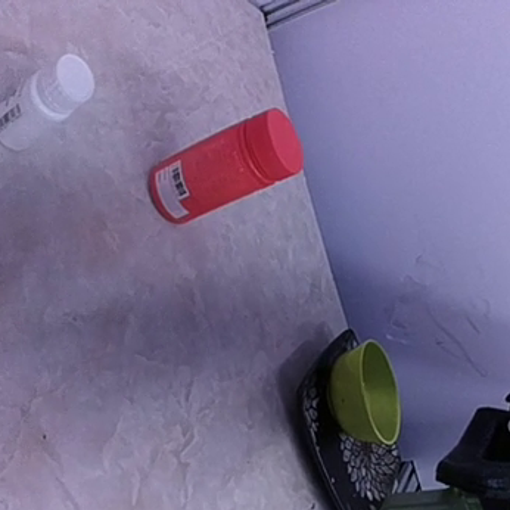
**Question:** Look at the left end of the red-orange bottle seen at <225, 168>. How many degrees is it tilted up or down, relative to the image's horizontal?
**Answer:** 25 degrees down.

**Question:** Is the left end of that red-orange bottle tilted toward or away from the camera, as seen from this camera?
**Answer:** Away from the camera.

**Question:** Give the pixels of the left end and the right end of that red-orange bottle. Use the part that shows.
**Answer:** <154, 204> and <297, 136>

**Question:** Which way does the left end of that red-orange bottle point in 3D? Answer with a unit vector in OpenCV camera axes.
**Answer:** x=-0.84, y=0.31, z=0.45

